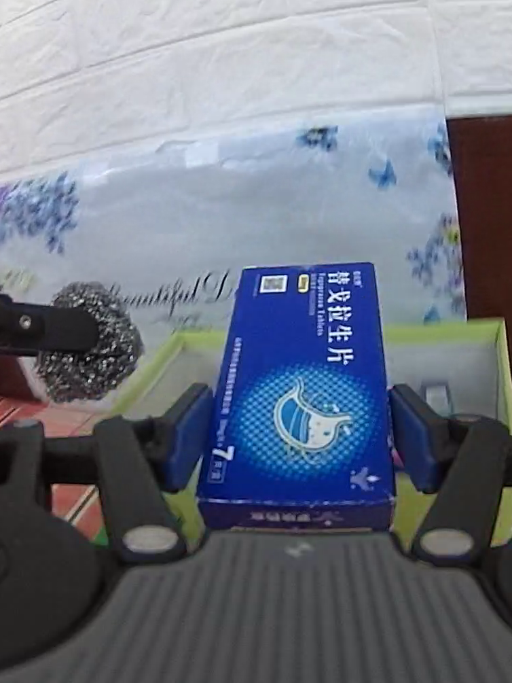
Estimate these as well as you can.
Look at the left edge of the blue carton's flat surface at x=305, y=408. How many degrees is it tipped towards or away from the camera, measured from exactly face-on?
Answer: 5 deg away
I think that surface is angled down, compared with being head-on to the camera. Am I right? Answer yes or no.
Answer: no
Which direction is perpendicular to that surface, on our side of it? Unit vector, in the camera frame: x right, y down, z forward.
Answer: (-0.14, -0.68, -0.72)
